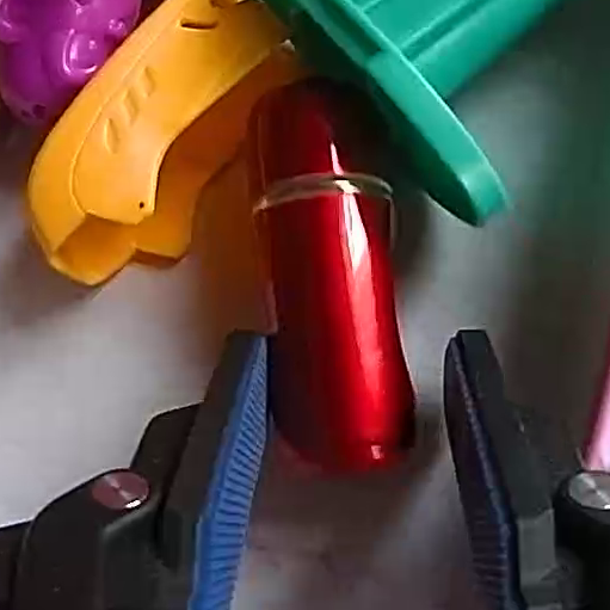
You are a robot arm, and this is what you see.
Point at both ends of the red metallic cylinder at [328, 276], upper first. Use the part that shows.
[304, 80] and [355, 471]
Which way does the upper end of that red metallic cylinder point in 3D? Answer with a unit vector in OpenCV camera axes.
(-0.12, -0.99, 0.12)
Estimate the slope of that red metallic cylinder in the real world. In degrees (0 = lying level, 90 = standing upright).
4°
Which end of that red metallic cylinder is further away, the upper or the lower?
upper
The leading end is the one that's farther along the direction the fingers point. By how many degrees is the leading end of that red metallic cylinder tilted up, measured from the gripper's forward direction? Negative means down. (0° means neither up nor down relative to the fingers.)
57
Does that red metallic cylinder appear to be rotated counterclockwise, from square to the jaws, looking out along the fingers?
yes
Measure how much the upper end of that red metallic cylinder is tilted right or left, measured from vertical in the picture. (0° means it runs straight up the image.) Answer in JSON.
{"direction": "left", "degrees": 7}
